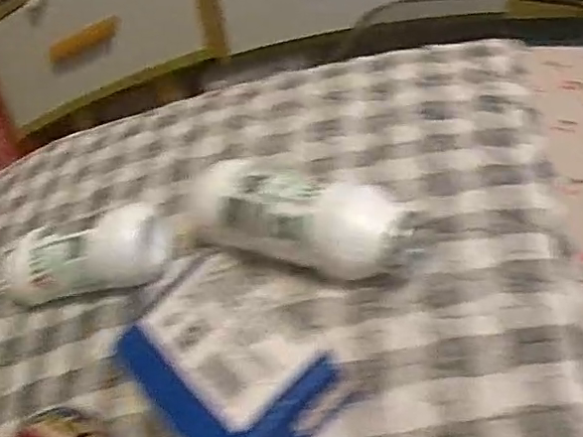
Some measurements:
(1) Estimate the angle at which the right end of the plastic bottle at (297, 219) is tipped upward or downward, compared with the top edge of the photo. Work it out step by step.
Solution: Ends: right (404, 249); left (190, 193)
Result: Down by 15 degrees
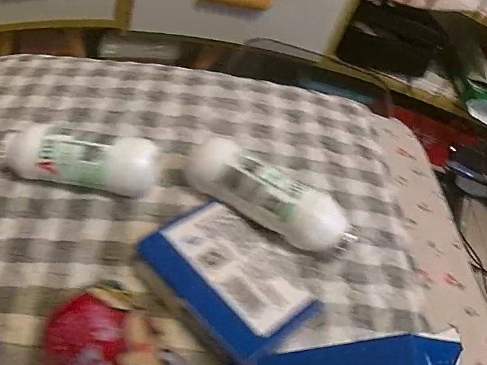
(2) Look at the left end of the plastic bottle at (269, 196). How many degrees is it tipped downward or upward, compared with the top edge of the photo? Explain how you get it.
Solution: Ends: left (191, 153); right (347, 243)
Result: Up by 30 degrees
